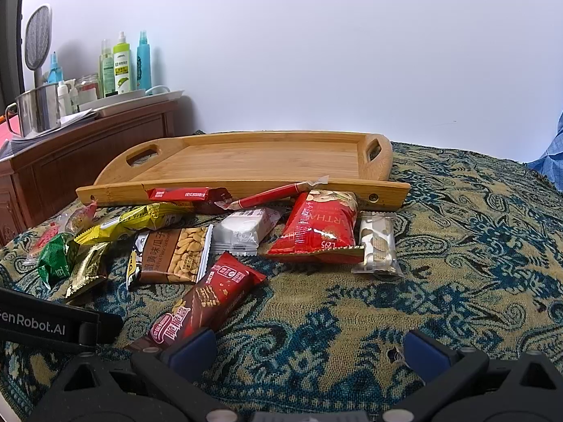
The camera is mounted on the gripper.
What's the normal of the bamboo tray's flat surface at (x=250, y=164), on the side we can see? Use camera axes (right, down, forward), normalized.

[-0.05, -0.91, -0.42]

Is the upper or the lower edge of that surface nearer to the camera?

lower

